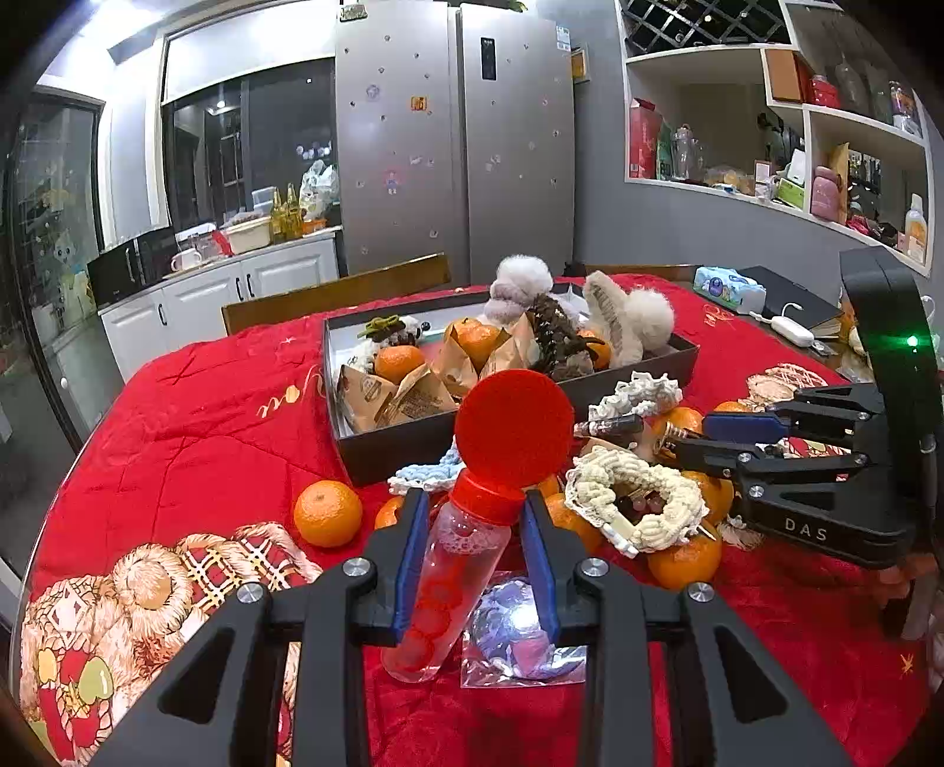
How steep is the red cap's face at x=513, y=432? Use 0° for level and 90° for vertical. 65 degrees
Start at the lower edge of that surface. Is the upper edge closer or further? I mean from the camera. Closer
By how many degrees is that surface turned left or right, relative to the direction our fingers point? 6 degrees left
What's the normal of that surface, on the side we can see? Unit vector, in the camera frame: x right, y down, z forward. x=-0.10, y=0.12, z=-0.99
